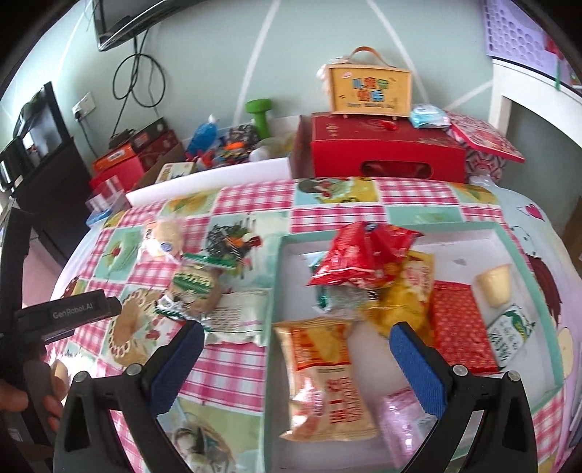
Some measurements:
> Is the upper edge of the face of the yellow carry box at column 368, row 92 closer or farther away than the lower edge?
Closer.
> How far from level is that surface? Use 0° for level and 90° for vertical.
87°.
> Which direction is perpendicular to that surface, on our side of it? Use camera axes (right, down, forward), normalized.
x=-0.10, y=0.71, z=-0.70
